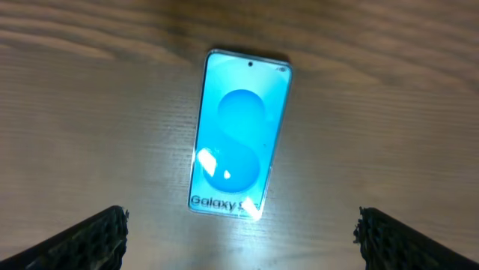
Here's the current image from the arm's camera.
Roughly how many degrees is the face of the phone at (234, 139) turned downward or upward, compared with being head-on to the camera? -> Down by 19°.
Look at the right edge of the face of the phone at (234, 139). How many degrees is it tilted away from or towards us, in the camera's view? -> Away by 2°.
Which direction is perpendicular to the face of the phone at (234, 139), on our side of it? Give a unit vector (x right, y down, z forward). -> [0.05, 0.31, -0.95]
